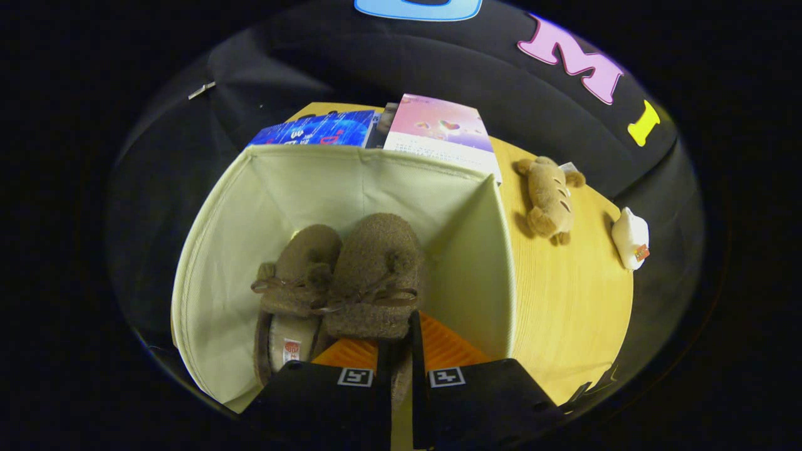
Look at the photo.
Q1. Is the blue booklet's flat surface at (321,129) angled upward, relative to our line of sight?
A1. Yes.

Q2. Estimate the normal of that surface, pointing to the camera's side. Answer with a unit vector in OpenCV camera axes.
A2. [-0.01, -0.43, -0.90]

